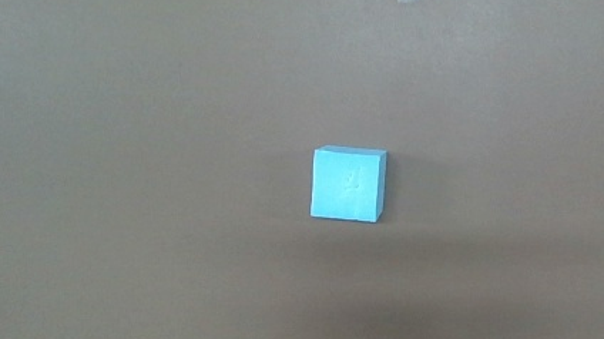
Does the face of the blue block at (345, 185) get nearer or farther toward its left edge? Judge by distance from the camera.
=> Farther
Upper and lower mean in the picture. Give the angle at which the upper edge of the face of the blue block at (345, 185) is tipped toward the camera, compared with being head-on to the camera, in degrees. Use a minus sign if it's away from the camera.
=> 7
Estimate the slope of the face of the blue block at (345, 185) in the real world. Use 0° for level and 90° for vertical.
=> 2°
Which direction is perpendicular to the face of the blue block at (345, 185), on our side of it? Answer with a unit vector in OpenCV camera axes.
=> [-0.22, 0.09, -0.97]
